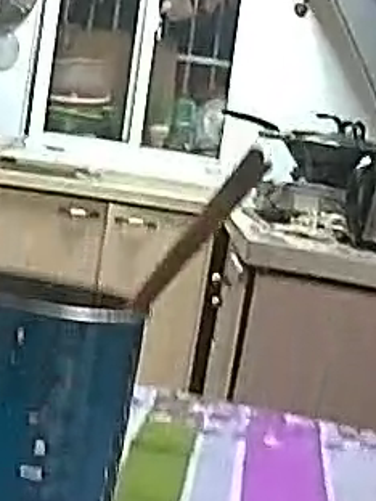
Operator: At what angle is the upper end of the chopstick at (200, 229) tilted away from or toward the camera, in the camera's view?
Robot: 5 degrees toward
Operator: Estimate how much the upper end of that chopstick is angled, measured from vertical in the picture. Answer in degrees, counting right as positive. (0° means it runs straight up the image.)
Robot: 40
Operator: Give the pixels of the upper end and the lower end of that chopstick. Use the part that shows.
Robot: (266, 150) and (133, 309)
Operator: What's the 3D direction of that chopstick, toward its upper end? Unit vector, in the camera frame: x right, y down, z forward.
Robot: x=0.64, y=-0.76, z=-0.11
